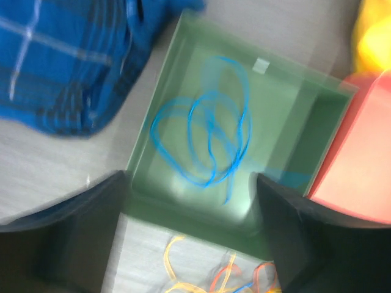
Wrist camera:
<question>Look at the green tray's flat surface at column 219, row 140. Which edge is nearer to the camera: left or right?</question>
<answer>The left edge.</answer>
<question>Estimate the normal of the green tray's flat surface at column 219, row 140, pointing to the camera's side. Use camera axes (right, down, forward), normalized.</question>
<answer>x=0.08, y=0.12, z=-0.99</answer>
